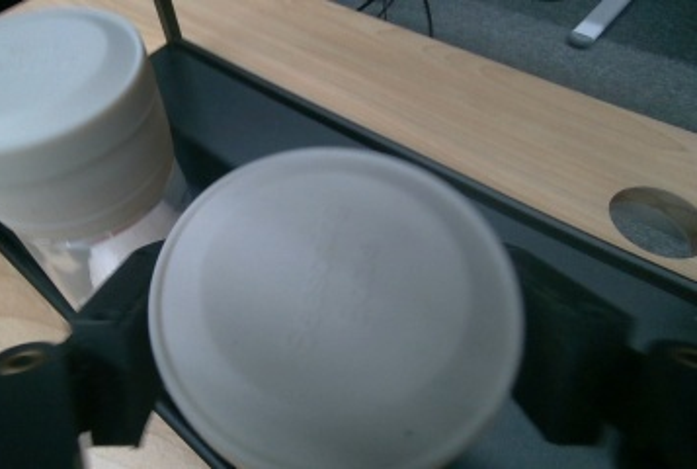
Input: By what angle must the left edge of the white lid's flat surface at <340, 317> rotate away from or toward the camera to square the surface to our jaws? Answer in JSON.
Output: {"turn": "toward", "degrees": 3}
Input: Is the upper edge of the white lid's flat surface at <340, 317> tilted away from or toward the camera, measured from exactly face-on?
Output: Away.
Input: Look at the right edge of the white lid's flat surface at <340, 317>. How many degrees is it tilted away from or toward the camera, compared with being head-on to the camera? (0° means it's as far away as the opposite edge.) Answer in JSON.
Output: {"direction": "away", "degrees": 5}
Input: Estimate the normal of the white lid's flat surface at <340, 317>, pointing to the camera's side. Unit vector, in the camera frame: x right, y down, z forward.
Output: x=0.09, y=-0.53, z=-0.85
